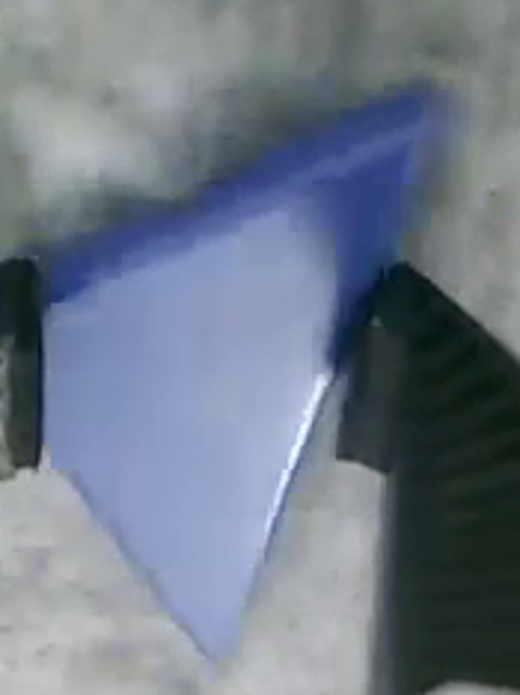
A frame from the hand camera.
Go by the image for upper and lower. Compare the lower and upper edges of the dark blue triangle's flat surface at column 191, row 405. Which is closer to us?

Upper

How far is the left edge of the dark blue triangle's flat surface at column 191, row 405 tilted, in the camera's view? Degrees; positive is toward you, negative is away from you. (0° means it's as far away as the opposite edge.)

-5

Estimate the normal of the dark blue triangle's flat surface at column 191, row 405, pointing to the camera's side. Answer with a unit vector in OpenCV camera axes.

[-0.02, 0.63, -0.78]

